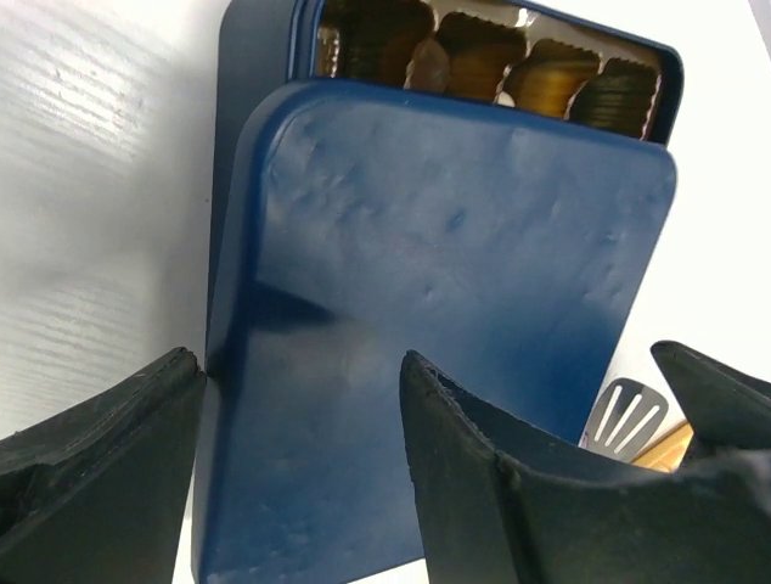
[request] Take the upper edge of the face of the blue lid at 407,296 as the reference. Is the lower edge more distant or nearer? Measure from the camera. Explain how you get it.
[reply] Normal (right, down, forward): [0.57, 0.36, -0.74]
Result: More distant.
